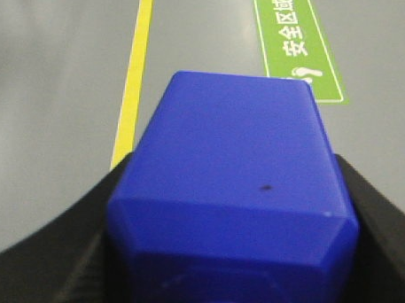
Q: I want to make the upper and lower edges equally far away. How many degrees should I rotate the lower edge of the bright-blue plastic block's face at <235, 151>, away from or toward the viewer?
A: Turn it 57° away from the viewer.
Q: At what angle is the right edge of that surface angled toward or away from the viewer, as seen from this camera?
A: 4° away.
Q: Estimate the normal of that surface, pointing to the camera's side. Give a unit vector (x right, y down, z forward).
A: (0.00, -0.84, -0.55)
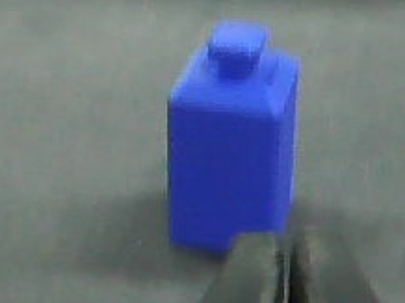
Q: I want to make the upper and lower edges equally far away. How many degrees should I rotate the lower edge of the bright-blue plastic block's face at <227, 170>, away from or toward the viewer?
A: Turn it 33° toward the viewer.
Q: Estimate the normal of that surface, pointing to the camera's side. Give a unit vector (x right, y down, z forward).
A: (-0.25, 0.51, -0.82)
